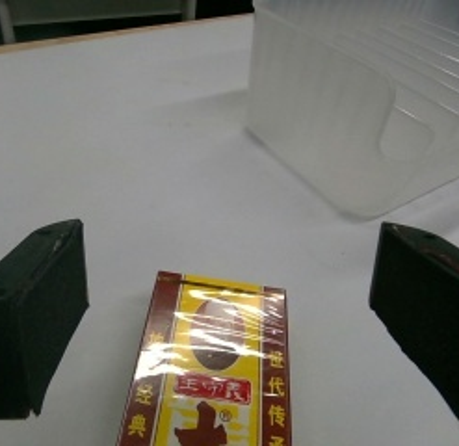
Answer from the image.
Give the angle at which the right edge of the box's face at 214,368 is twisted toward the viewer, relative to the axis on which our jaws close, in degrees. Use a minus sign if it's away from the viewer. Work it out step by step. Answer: Normal (right, down, forward): [0.14, -0.74, -0.66]
Line between the fingertips: [1.00, 0.00, 0.10]
Result: -4
